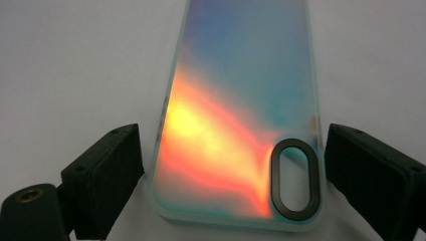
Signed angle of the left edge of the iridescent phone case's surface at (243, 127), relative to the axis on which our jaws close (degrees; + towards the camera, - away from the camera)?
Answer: -2
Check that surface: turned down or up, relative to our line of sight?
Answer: up
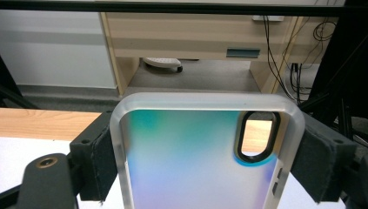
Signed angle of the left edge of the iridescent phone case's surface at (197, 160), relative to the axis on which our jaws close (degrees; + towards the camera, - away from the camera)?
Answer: 4
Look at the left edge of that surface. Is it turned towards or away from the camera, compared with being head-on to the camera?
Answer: towards
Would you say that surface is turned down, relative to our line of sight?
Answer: yes
